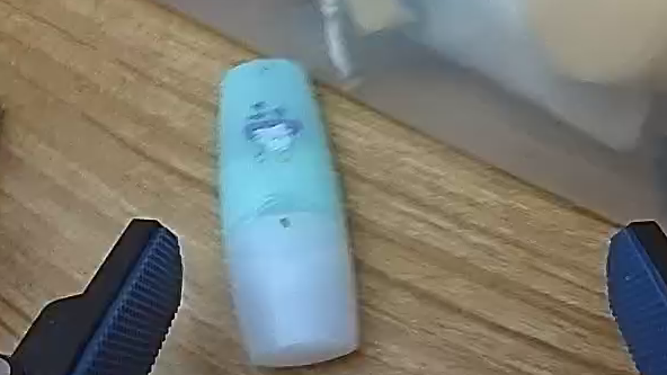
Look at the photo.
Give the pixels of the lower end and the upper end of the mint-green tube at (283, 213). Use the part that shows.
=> (303, 367) and (266, 58)
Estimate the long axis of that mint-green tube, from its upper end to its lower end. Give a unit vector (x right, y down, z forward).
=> [0.14, 0.85, -0.52]
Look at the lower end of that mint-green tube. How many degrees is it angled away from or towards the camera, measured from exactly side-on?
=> Towards by 31 degrees.
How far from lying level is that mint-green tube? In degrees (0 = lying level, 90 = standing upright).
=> 0 degrees.
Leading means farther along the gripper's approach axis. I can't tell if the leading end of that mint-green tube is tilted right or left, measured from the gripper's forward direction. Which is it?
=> Left.
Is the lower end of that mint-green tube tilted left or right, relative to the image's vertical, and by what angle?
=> Right by 7 degrees.
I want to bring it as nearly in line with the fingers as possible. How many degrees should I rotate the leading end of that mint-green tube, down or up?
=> Turn it down by 34 degrees.
